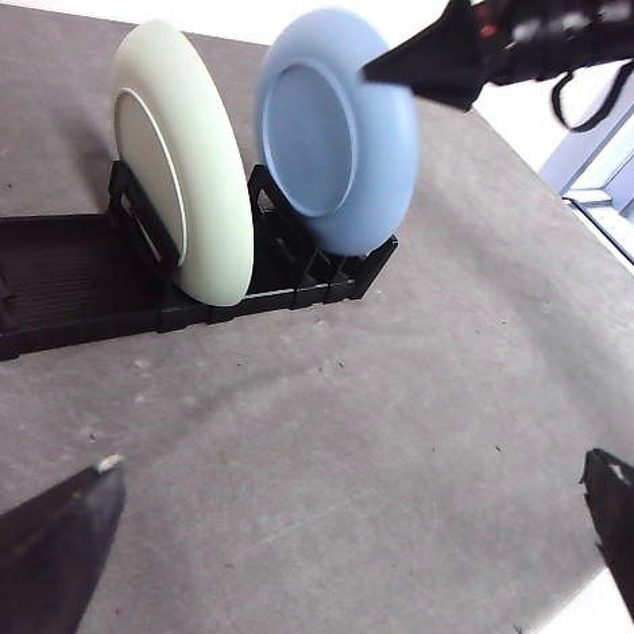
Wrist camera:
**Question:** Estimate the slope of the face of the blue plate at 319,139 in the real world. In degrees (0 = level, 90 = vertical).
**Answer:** 77 deg

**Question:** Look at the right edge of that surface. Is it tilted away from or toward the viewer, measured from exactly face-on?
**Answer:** toward

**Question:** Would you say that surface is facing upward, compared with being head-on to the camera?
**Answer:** no

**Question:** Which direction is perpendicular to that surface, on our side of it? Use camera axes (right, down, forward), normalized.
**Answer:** (-0.84, 0.29, -0.46)

